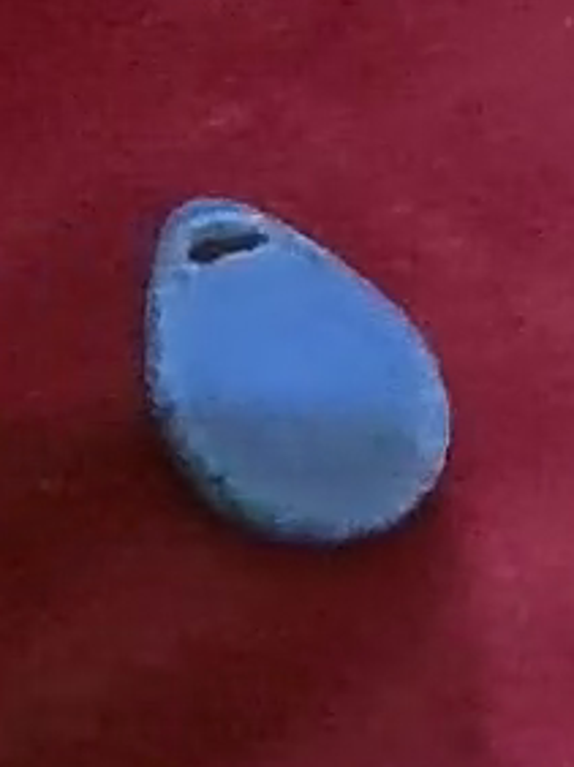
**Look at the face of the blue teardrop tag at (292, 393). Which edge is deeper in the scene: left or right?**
Right

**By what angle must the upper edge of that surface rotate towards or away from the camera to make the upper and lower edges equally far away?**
Turn it 31° towards the camera

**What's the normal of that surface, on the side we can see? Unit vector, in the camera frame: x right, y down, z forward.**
x=0.29, y=-0.49, z=-0.82

